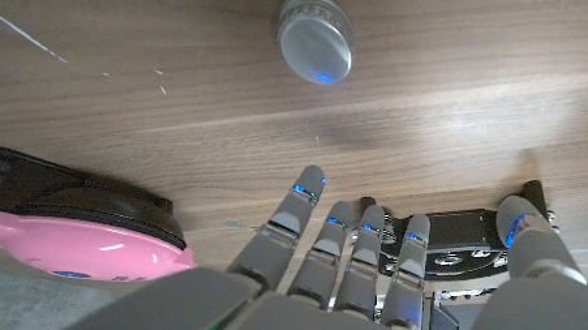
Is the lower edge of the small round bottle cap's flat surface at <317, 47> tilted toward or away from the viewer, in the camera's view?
away from the viewer
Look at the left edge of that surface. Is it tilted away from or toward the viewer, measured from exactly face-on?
away from the viewer
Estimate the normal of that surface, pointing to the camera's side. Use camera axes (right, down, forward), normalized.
(-0.17, 0.76, -0.63)
